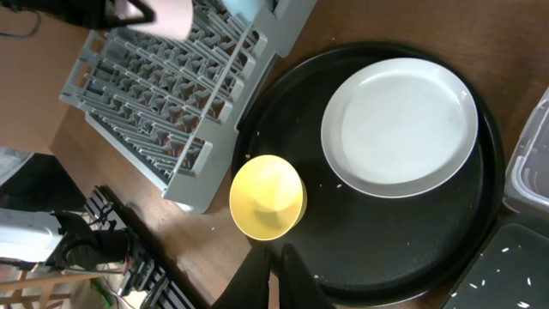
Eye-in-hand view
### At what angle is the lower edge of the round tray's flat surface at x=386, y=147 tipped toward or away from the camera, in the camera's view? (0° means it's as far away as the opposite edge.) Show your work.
Normal (right, down, forward): x=-0.48, y=-0.21, z=-0.85
Result: 14° toward the camera.

